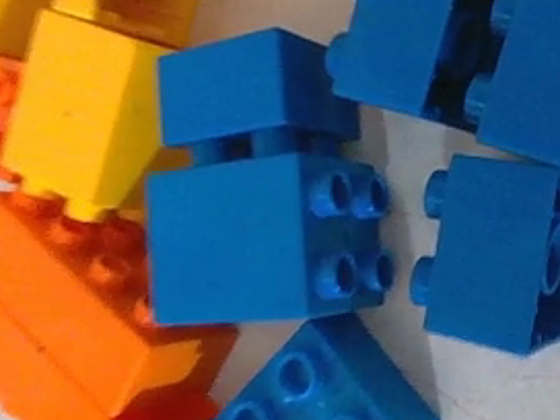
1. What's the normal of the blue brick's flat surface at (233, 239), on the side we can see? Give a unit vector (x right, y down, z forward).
[-0.56, -0.02, -0.83]
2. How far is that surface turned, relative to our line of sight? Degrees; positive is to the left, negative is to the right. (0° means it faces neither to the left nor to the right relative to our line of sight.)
38
